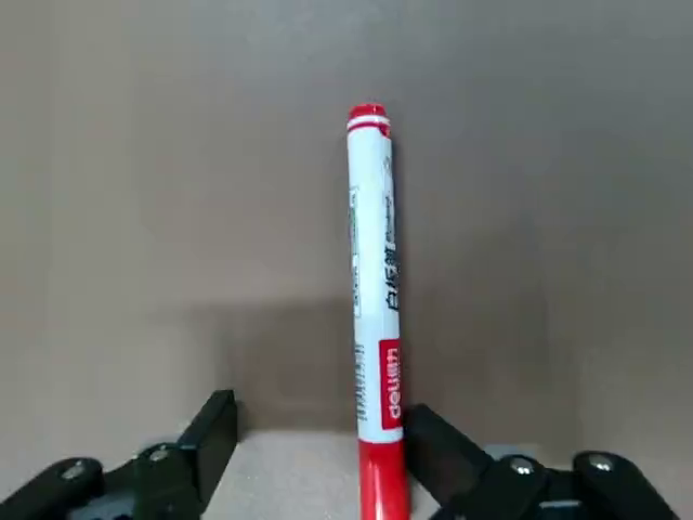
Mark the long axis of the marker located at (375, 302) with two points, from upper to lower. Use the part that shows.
(367, 104) and (384, 519)
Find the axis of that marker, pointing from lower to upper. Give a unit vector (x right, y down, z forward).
x=-0.03, y=-0.99, z=0.12
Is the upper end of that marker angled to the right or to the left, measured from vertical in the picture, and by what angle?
Left by 2°.
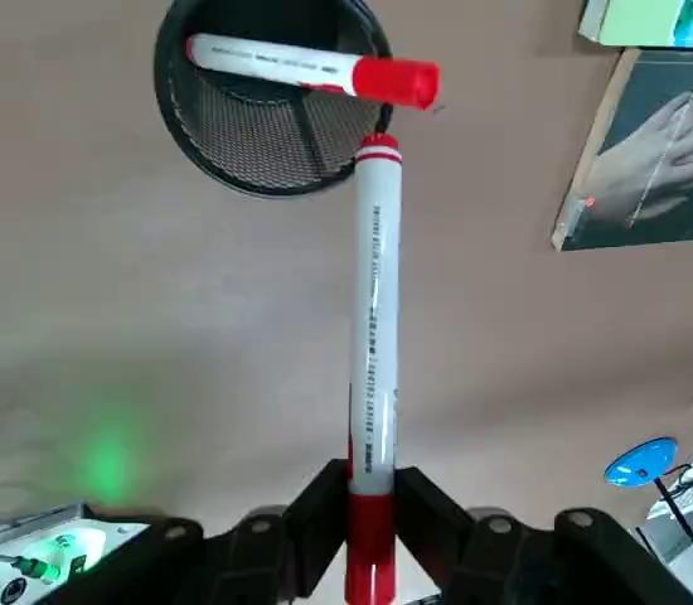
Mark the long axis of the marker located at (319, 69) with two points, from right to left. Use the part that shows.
(438, 90) and (187, 46)
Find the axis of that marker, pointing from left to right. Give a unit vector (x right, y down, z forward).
x=0.75, y=0.35, z=-0.56
